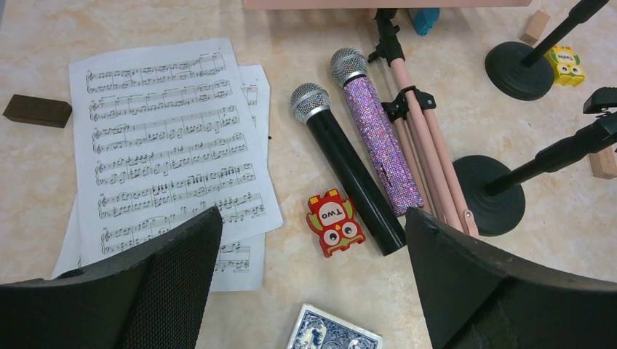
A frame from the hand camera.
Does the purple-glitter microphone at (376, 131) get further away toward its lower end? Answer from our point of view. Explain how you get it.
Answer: Ends: lower (409, 212); upper (341, 48)
Axis, upper to lower (right, down, forward): x=0.29, y=0.91, z=-0.30
Result: No.
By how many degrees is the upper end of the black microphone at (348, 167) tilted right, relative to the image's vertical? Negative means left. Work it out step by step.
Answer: Ends: upper (299, 86); lower (397, 249)
Result: -31
